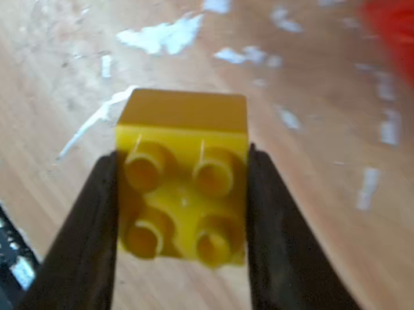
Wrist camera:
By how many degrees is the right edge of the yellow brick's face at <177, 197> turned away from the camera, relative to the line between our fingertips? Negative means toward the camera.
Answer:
-4
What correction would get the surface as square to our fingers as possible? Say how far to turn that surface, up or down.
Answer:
turn it 26 deg down
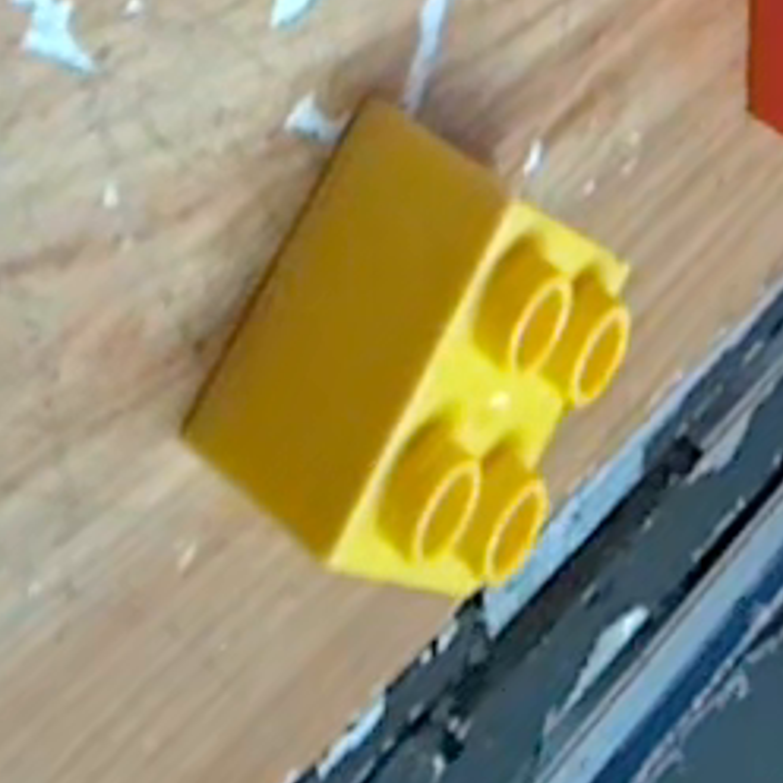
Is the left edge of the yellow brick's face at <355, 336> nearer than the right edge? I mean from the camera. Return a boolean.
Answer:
false
